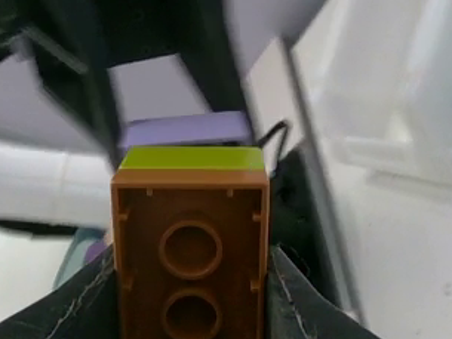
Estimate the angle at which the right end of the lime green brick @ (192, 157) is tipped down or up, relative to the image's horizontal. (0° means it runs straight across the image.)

0°

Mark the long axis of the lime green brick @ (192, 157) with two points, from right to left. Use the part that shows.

(264, 158) and (120, 157)

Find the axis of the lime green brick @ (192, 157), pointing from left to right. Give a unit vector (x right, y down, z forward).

[1.00, 0.01, 0.02]

